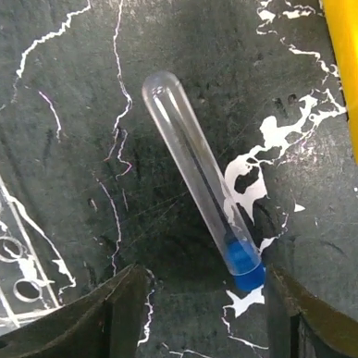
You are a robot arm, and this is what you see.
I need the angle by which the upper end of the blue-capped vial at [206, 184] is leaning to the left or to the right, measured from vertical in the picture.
26 degrees left.
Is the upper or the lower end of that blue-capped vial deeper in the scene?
Lower.
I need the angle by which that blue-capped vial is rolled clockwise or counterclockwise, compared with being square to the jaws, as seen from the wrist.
27 degrees CCW.
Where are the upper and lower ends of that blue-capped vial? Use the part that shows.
[151, 75] and [257, 288]
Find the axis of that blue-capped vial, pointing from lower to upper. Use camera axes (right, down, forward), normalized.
[-0.45, -0.86, -0.24]
